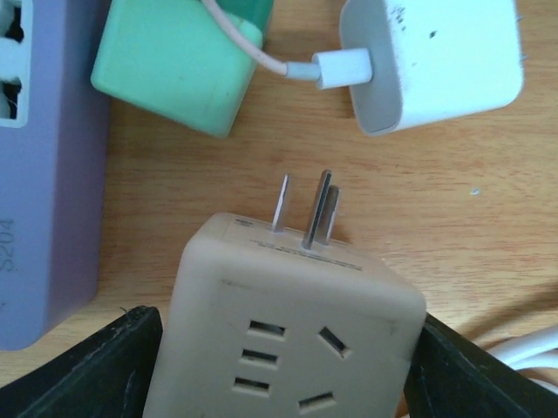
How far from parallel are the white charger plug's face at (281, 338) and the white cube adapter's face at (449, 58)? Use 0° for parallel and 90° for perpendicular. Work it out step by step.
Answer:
Normal (right, down, forward): [0.08, 0.14, -0.99]
Other normal: [0.21, 0.08, -0.97]
Result: 9°.
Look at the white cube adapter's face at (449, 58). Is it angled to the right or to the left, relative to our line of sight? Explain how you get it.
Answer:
Normal (right, down, forward): [0.21, 0.08, -0.97]
Result: Right.
